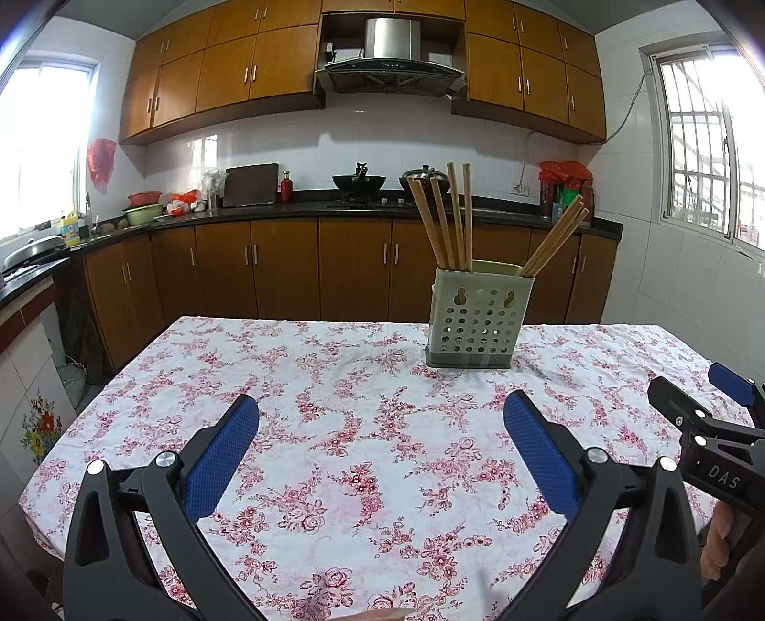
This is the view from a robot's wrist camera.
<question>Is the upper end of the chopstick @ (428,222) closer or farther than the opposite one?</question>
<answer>closer</answer>
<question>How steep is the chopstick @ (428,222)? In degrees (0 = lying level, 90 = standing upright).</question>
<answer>58°</answer>
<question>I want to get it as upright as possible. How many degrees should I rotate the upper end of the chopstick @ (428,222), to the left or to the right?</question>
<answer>turn it 21° right</answer>
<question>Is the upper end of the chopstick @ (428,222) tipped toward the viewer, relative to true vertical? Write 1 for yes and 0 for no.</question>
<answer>1</answer>
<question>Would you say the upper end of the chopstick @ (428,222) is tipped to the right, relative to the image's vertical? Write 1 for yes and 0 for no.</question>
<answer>0</answer>
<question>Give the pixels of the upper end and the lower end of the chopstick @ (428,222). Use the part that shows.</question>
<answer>(411,176) and (443,269)</answer>
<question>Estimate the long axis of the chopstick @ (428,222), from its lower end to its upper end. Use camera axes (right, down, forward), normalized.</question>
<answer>x=-0.36, y=-0.66, z=-0.66</answer>
